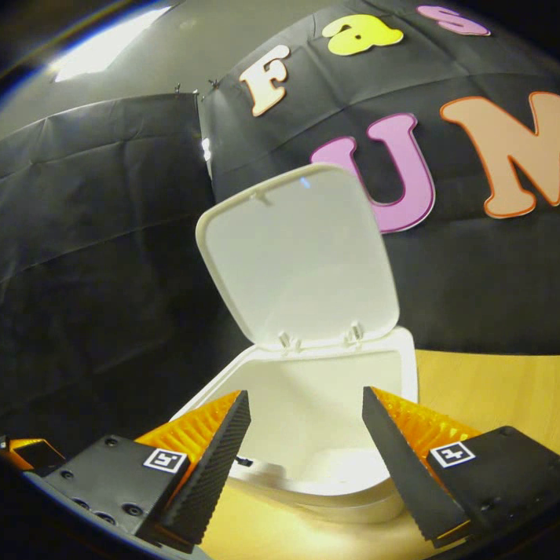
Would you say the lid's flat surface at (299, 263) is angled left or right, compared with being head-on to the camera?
Left.

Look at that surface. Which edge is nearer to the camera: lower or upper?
The upper edge.

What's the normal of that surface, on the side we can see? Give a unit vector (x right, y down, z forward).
[-0.39, 0.40, -0.83]

